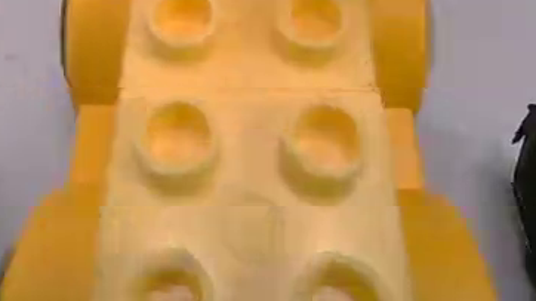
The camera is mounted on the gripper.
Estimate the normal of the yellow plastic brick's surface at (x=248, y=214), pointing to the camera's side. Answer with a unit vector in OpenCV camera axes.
(0.08, -0.37, -0.93)
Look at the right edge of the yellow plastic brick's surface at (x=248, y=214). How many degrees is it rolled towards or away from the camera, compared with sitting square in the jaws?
2° away.
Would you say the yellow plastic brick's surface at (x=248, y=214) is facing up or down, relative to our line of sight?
Up.
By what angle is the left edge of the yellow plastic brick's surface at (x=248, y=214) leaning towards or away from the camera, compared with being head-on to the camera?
3° towards.
